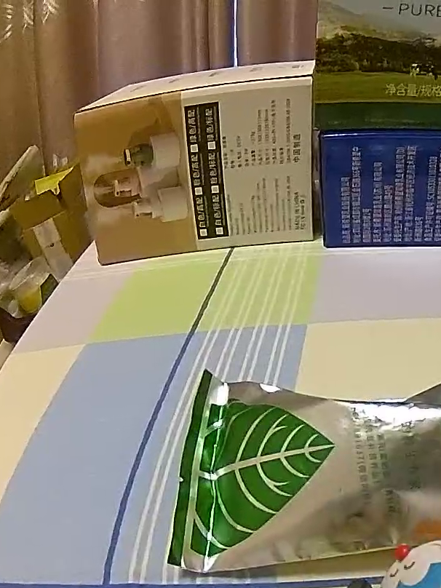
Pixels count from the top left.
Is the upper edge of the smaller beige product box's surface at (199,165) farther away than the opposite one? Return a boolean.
false

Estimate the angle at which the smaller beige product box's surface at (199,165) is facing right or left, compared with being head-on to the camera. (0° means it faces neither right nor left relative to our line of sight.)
11 deg left

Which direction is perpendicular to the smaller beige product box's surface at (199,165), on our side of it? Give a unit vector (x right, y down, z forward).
(-0.13, 0.48, -0.87)

